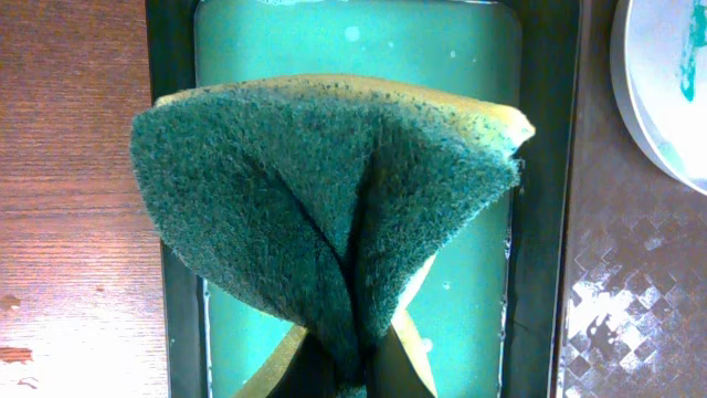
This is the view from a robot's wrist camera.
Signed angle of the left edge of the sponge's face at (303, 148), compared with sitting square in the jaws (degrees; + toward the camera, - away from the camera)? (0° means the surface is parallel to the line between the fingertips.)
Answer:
-2
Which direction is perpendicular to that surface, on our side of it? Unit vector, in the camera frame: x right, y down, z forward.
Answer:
[-0.04, 0.26, -0.97]
